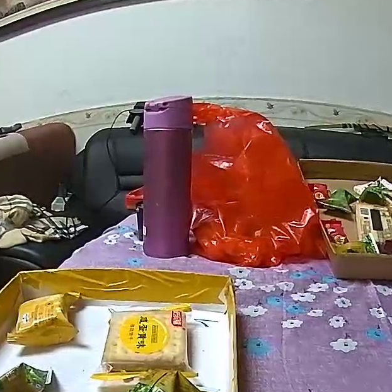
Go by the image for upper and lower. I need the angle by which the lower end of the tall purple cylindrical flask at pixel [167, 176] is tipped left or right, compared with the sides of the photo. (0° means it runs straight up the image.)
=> left by 1 deg
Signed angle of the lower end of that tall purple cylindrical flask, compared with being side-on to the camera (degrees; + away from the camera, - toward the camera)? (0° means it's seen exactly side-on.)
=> 4
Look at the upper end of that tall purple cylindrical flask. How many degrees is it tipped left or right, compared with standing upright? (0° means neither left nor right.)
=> right by 4 deg
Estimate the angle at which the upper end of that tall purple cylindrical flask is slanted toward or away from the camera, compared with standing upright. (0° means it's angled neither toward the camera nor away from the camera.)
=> away from the camera by 7 deg
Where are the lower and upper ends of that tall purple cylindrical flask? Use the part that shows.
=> [166, 257] and [168, 96]
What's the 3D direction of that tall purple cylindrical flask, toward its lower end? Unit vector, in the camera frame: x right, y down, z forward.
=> [-0.04, 0.99, 0.11]
